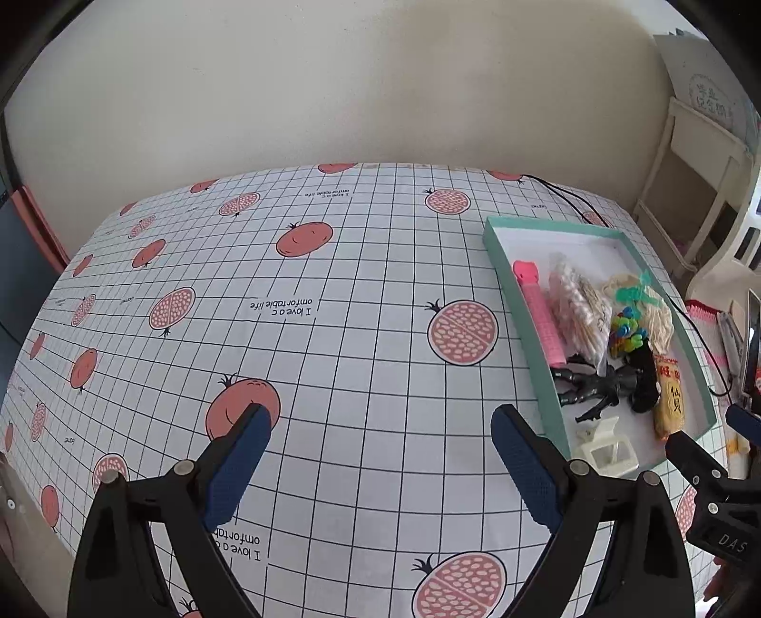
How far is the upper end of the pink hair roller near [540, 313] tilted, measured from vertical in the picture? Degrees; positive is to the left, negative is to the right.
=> 19
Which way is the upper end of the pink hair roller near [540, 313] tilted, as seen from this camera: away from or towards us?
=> away
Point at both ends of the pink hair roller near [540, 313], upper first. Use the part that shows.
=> [519, 259] and [557, 368]
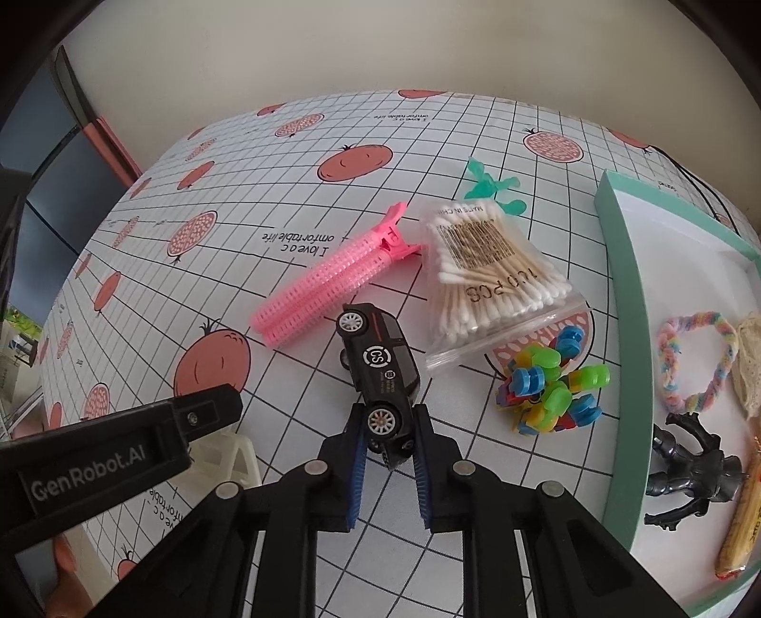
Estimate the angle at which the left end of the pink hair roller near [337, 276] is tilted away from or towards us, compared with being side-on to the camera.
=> 4 deg towards
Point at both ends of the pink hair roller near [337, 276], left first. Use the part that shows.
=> [259, 338] and [418, 219]
